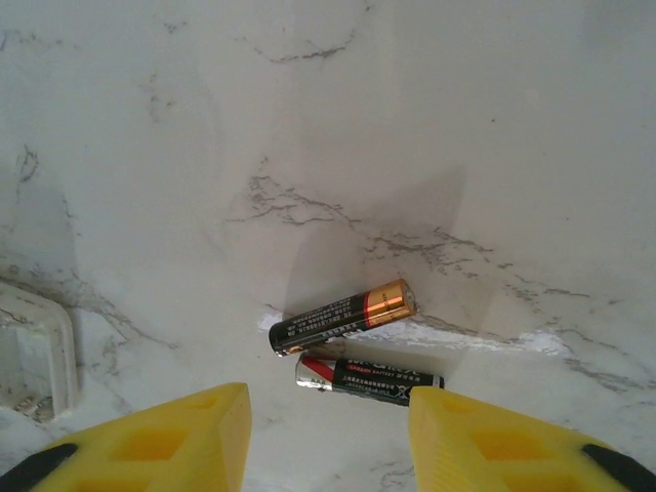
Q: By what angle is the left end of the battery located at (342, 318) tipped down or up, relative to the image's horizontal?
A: Down by 18°
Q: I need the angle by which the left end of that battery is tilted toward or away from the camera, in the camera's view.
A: Away from the camera by 24°
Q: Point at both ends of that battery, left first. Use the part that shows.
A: (270, 342) and (413, 295)
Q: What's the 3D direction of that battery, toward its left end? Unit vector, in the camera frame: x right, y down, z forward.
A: [-0.86, 0.35, 0.36]
